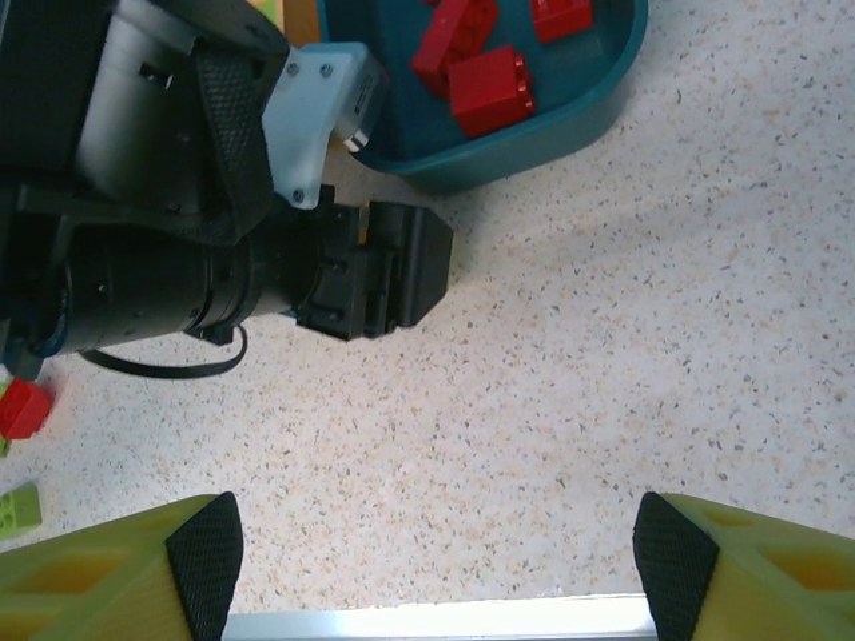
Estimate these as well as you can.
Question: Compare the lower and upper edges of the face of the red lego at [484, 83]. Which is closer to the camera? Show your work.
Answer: Normal (right, down, forward): (-0.37, -0.12, -0.92)
Result: Lower.

